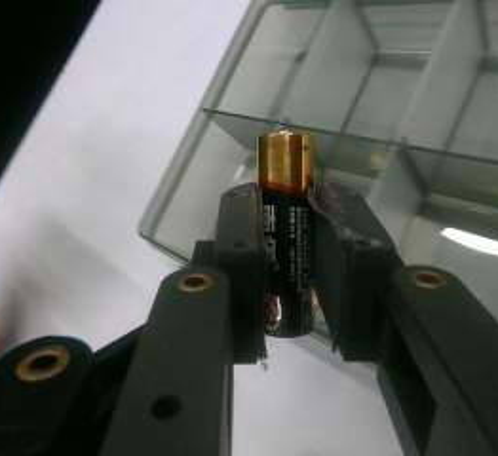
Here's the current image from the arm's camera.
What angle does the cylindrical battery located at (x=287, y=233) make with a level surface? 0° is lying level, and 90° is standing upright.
27°
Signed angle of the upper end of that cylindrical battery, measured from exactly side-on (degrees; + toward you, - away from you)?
9
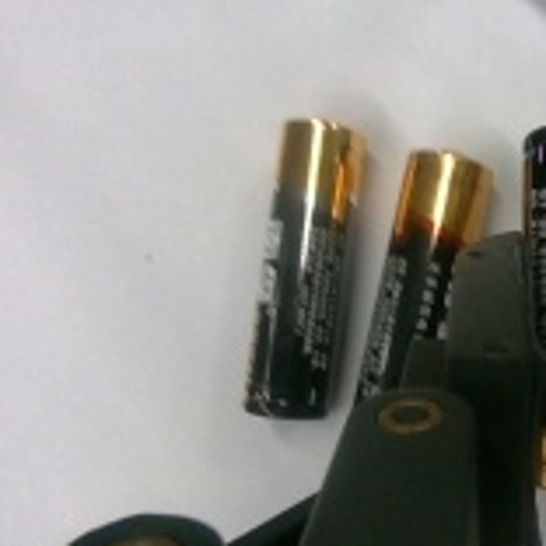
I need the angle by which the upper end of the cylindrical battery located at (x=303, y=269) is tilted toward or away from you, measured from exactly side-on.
away by 4°
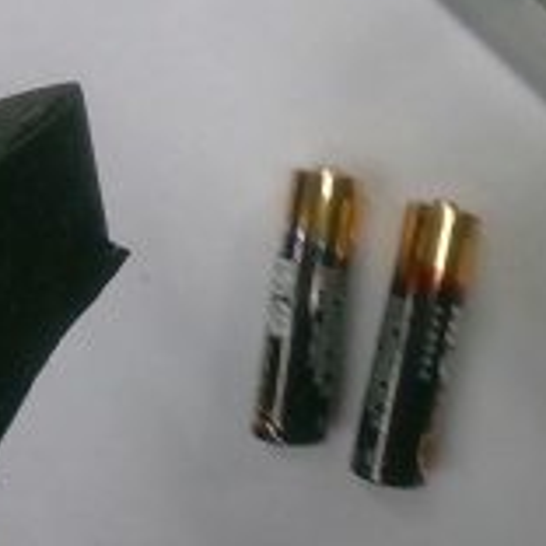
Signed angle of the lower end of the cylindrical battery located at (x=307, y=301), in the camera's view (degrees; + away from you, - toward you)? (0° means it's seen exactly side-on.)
5
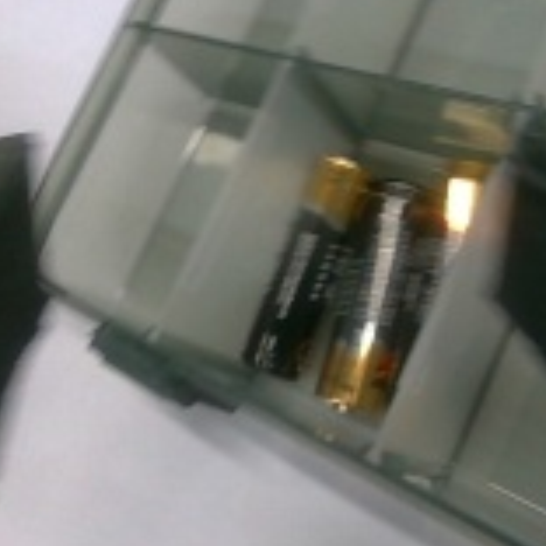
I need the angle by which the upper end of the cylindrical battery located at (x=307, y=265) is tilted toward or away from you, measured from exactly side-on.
away by 5°
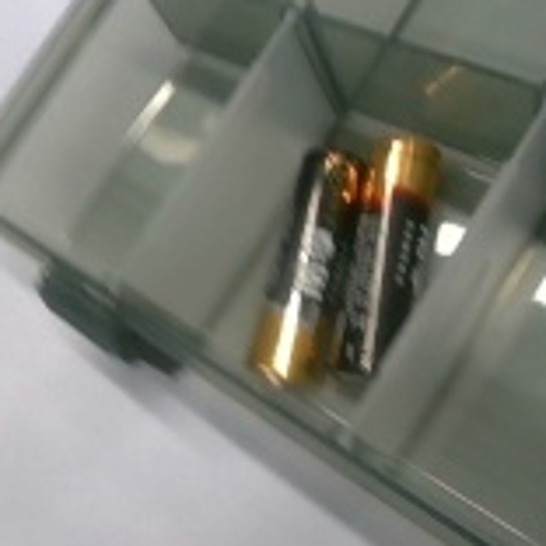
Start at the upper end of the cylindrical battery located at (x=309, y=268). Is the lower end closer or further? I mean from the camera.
closer
